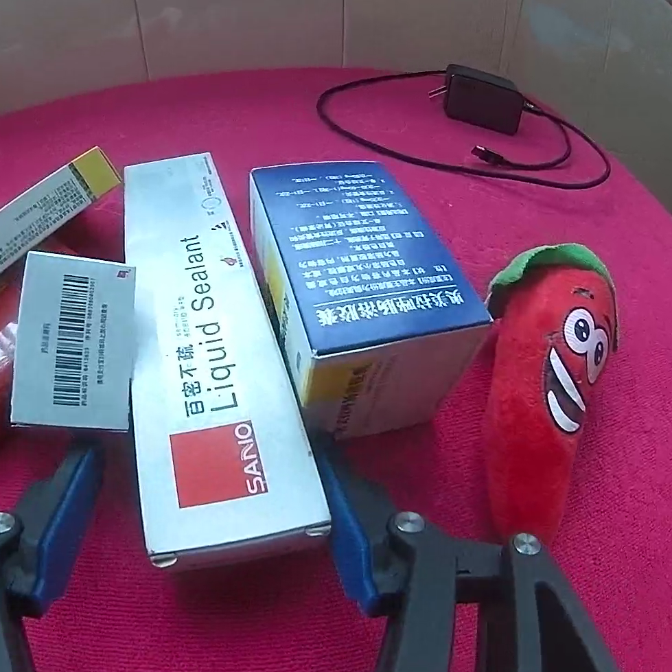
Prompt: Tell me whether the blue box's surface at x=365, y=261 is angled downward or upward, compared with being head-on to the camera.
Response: Up.

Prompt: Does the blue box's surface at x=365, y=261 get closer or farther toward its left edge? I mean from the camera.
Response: Closer.

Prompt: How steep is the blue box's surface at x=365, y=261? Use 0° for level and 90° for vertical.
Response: 1 degree.

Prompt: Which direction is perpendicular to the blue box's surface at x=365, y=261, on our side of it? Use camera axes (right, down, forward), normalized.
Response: (0.12, -0.61, -0.79)

